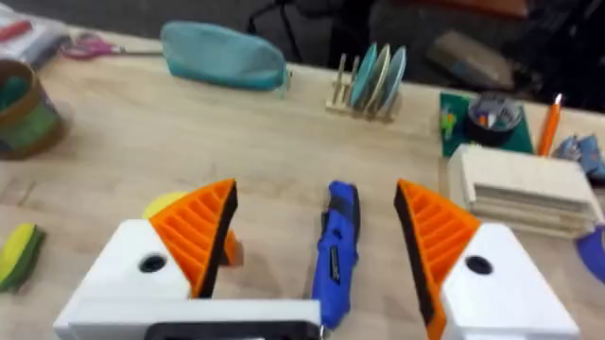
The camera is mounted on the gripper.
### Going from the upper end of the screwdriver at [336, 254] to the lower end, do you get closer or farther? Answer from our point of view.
Closer.

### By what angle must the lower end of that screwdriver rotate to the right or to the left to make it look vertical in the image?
Turn it right by 6 degrees.

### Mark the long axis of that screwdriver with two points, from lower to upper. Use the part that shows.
[328, 334] and [344, 181]

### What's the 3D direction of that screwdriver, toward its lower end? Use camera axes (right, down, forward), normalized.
[-0.16, 0.79, -0.59]

